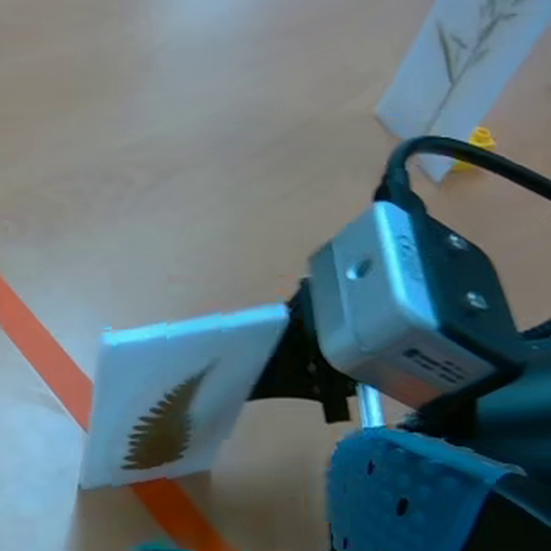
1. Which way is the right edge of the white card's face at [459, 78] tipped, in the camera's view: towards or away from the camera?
Towards
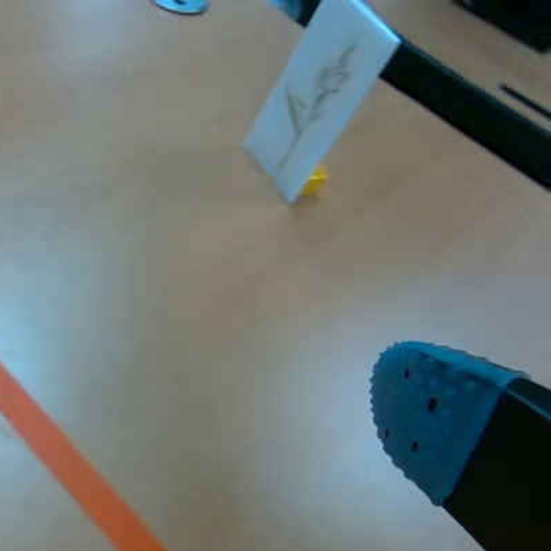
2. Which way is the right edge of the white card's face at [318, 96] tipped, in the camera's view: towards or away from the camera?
Towards
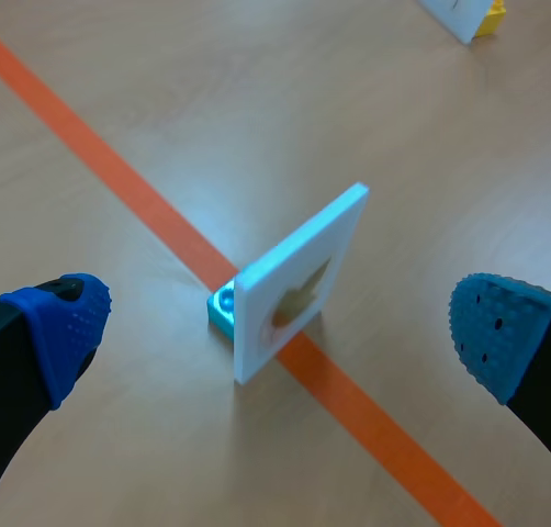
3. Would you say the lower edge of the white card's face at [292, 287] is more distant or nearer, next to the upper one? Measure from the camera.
More distant
